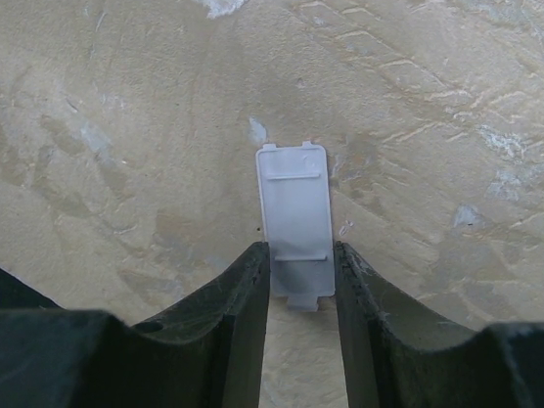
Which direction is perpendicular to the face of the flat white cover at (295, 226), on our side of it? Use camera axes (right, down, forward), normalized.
x=-0.19, y=0.32, z=-0.93
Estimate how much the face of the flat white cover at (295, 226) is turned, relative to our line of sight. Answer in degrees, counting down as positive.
22
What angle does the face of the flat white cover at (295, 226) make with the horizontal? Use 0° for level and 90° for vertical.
1 degree
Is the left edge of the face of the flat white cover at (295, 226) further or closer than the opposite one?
further
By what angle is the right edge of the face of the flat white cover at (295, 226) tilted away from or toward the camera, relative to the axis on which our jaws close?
toward the camera by 7 degrees
